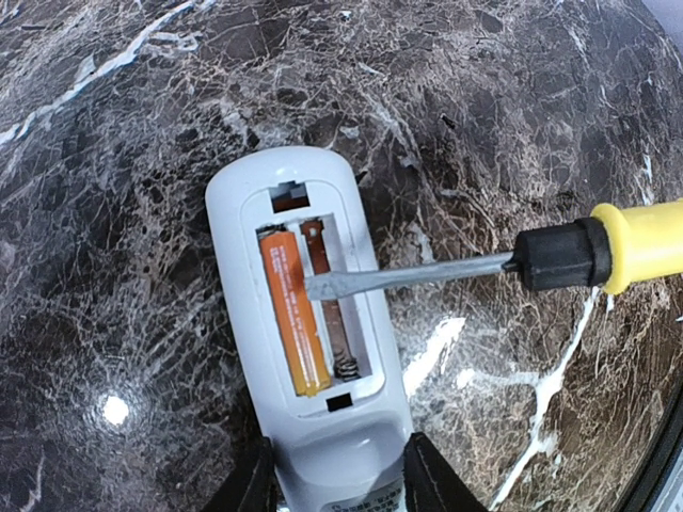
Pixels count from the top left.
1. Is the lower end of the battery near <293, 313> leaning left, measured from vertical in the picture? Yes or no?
No
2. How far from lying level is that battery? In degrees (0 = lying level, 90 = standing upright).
0°
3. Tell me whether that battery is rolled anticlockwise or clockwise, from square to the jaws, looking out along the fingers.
Anticlockwise
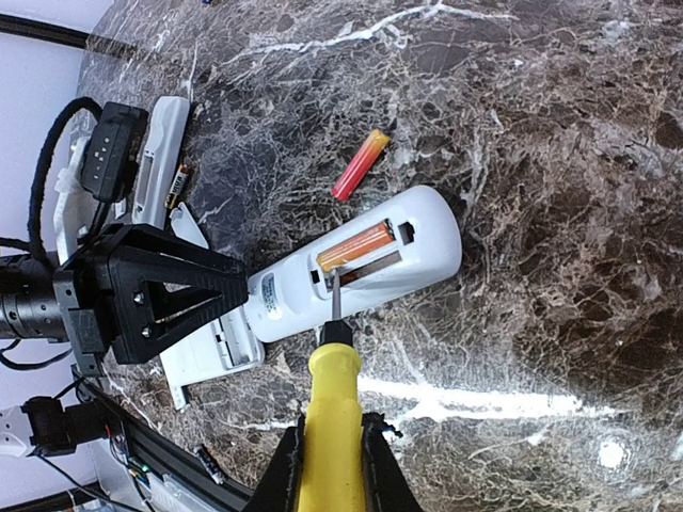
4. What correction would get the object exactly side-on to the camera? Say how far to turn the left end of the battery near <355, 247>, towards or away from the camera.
Turn it 29° towards the camera
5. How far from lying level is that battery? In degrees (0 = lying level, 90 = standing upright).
1°
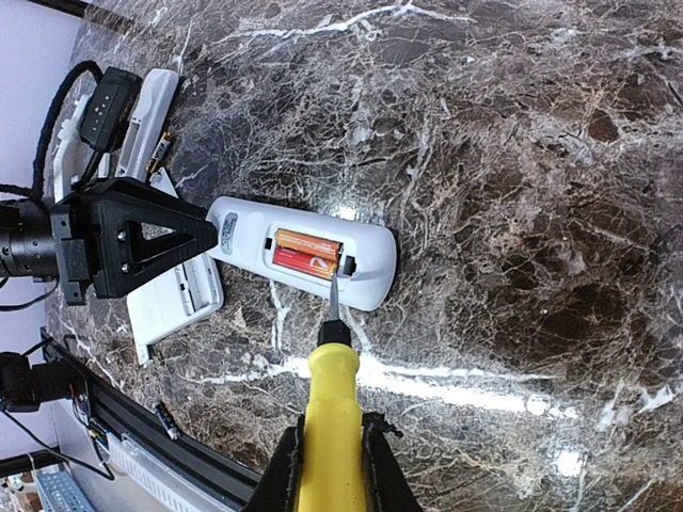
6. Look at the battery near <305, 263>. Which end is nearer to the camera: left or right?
The right end
